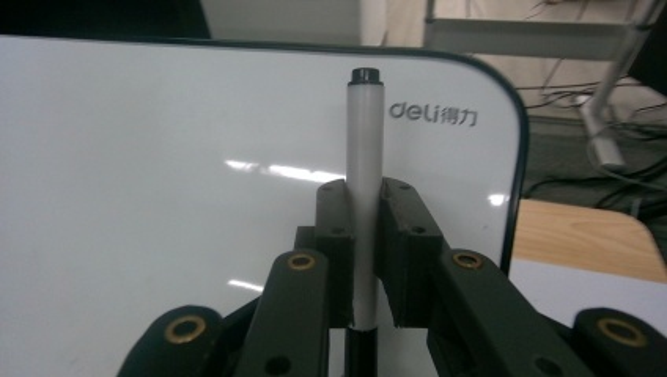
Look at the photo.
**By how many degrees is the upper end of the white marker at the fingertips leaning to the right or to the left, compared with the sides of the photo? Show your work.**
Ends: upper x=366, y=68; lower x=365, y=330
Result: 0 deg

